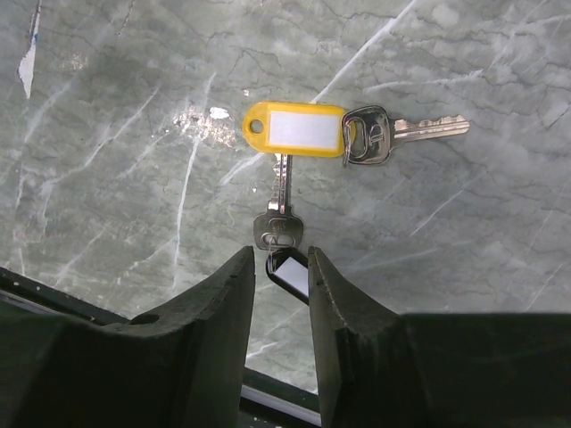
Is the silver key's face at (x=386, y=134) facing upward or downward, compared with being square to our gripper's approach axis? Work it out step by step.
Normal (right, down, forward): x=-0.07, y=0.37, z=-0.93
Fingers: x=0.02, y=-0.77, z=0.64
Result: Up.

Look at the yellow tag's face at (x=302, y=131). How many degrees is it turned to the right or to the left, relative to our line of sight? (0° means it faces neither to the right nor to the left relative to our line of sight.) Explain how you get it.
Normal (right, down, forward): x=-0.07, y=0.34, z=-0.94
Result: 1 degree left.

